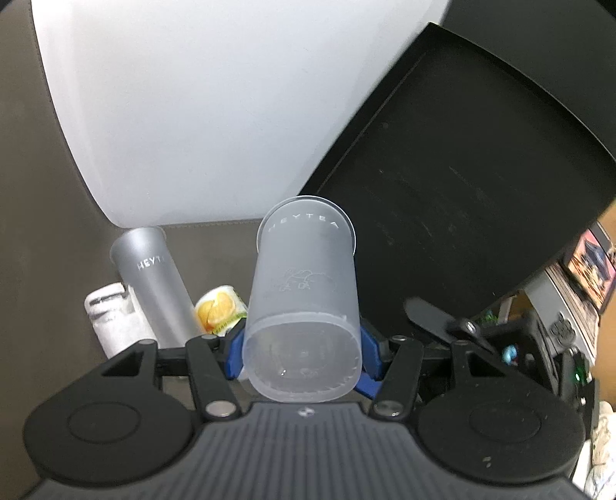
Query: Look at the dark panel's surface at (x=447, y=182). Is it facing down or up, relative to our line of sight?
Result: Up
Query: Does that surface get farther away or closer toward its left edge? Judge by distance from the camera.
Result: Farther away
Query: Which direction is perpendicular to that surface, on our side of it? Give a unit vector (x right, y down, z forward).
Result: [-0.81, -0.07, -0.59]
